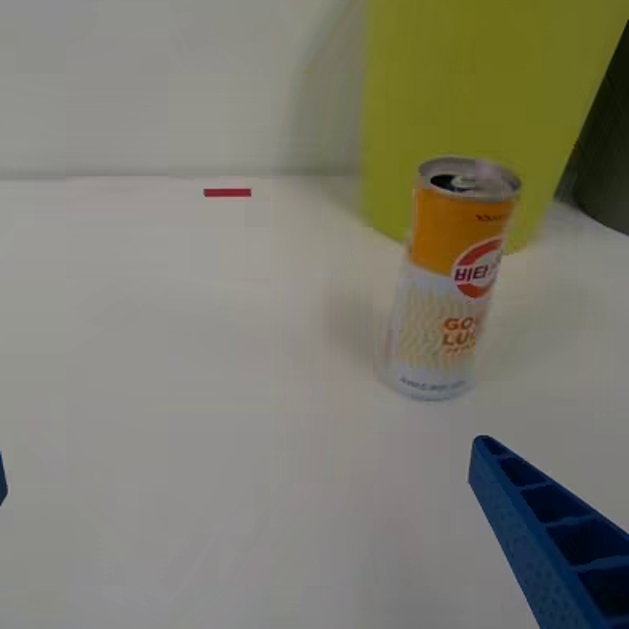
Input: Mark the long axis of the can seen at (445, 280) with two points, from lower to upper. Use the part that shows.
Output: (418, 398) and (472, 158)
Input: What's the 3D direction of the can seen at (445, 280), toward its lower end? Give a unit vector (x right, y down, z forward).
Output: x=-0.08, y=0.82, z=0.57
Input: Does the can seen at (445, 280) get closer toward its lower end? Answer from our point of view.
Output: no
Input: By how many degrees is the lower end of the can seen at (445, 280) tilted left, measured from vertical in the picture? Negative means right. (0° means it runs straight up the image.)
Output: 13
